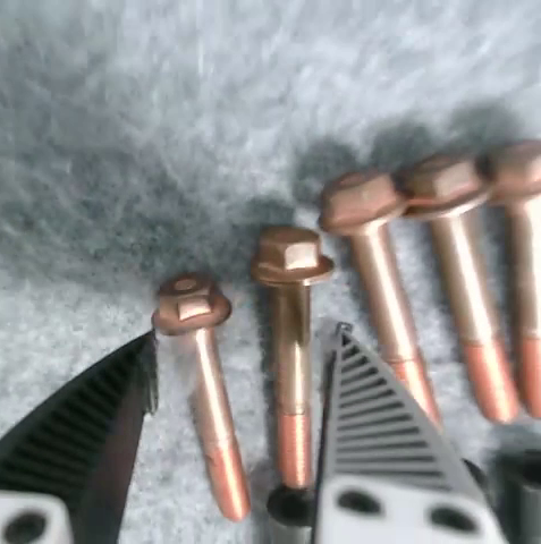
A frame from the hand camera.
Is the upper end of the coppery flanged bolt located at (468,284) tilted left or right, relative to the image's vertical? left
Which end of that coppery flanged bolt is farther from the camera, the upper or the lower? lower
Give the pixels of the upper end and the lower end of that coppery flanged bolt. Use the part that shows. (434,155) and (504,421)
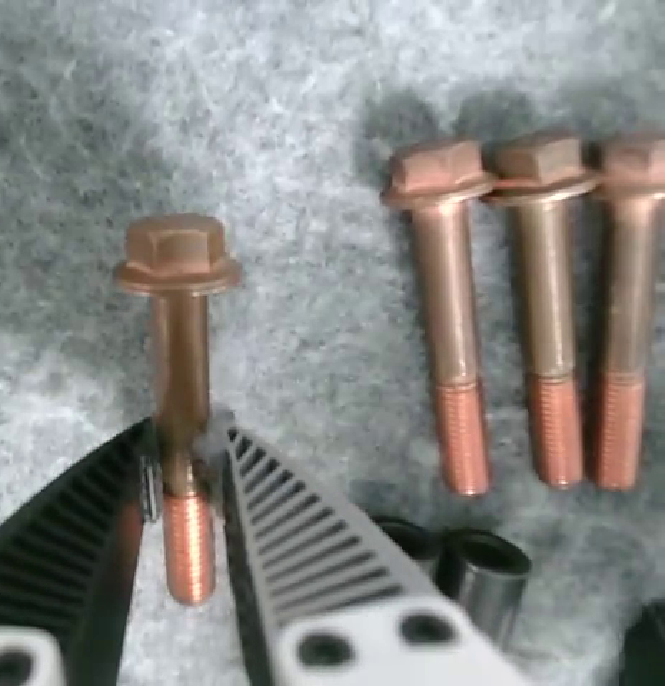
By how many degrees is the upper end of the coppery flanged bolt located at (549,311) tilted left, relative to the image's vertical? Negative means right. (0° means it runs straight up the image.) 4
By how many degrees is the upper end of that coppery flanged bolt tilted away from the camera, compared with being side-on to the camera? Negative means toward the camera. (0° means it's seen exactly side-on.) -25
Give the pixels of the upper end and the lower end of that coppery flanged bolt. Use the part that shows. (537,134) and (562,488)
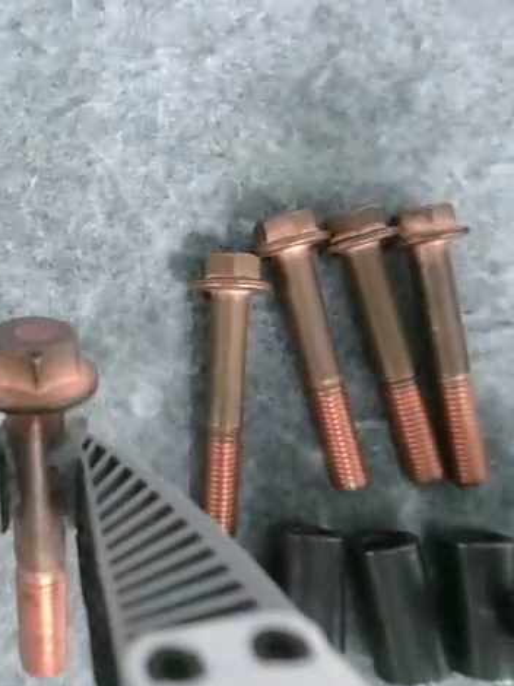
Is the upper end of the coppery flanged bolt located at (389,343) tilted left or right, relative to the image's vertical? left
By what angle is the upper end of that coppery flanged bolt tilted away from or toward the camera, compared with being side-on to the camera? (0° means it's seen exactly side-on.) toward by 7 deg
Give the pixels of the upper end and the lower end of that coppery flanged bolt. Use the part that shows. (352,211) and (427,482)
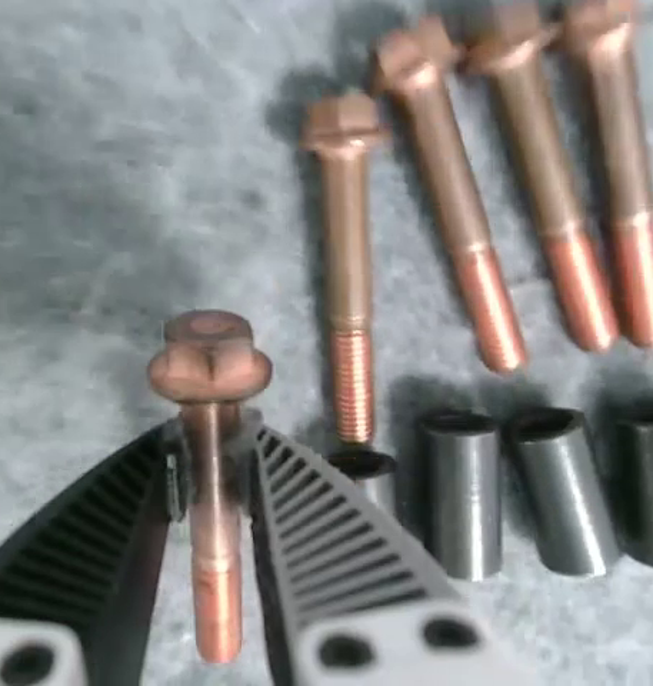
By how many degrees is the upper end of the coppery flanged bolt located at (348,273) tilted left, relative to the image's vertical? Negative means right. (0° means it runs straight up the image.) 2
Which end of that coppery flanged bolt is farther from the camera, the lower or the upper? lower
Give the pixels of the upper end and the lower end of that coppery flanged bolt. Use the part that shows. (342,94) and (354,442)
